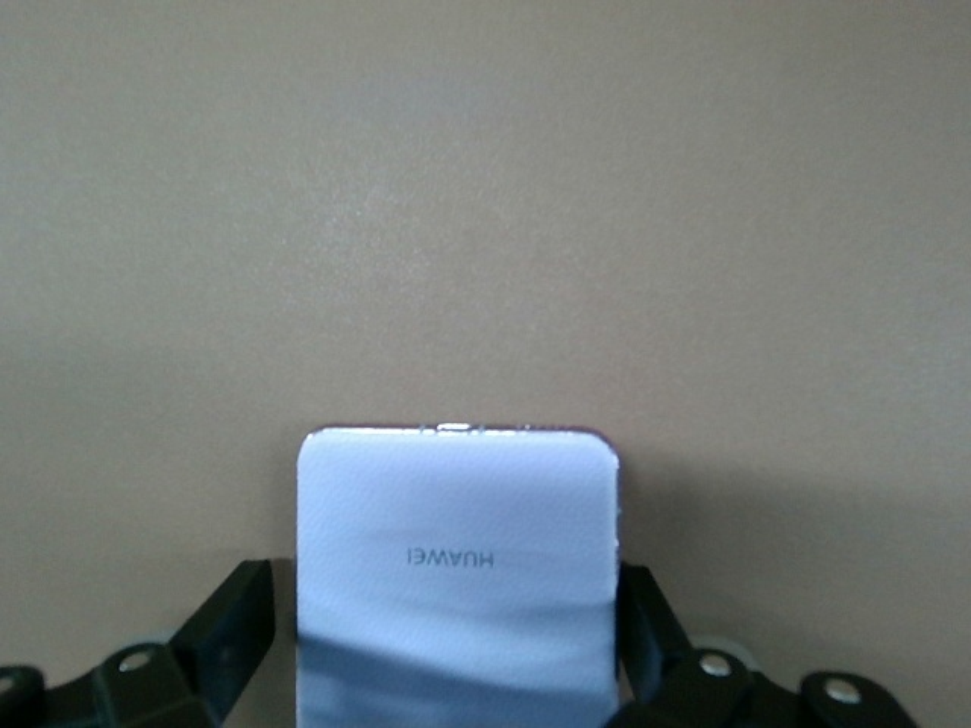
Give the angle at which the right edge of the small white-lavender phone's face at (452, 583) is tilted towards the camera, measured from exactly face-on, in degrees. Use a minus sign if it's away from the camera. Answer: 7
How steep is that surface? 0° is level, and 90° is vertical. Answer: 1 deg.
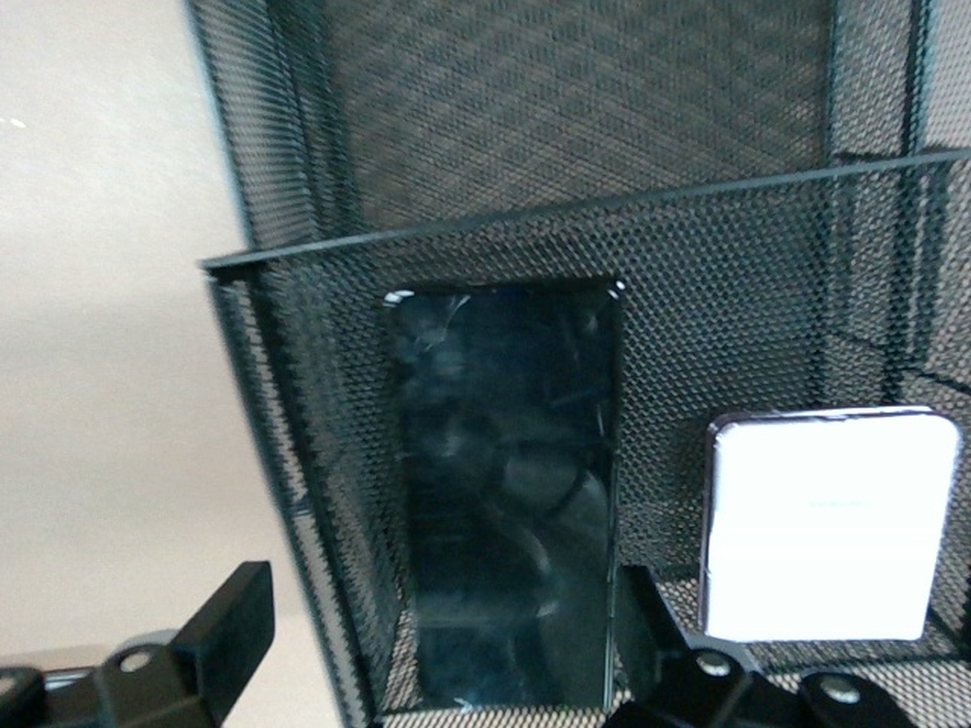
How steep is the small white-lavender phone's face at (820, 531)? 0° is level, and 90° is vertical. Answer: 1 deg.
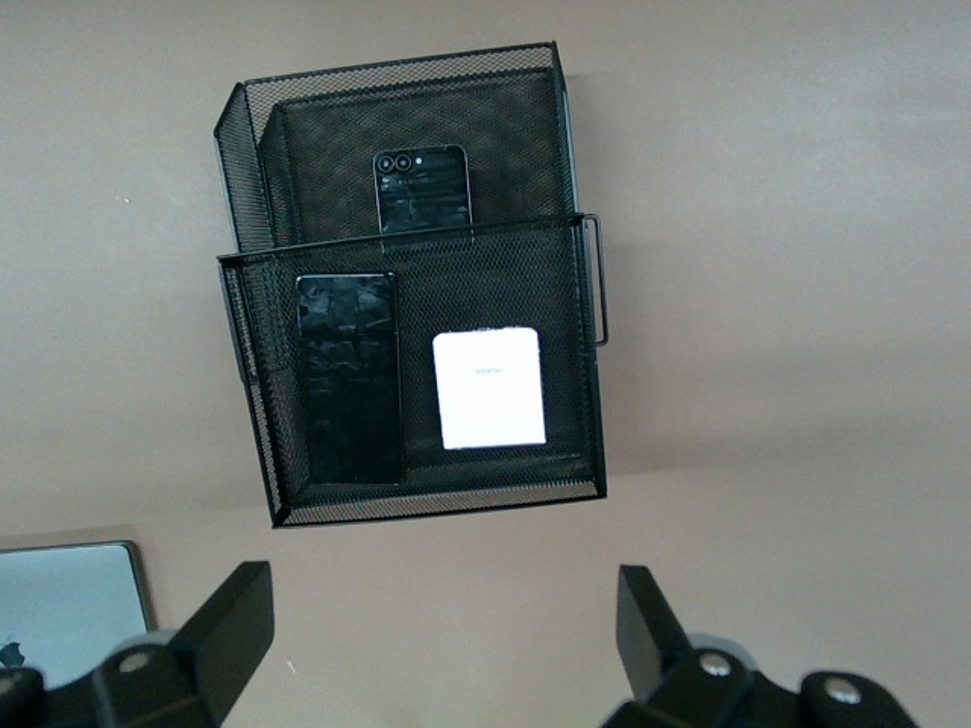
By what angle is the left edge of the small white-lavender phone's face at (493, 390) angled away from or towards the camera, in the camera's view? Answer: 3 deg away from the camera.
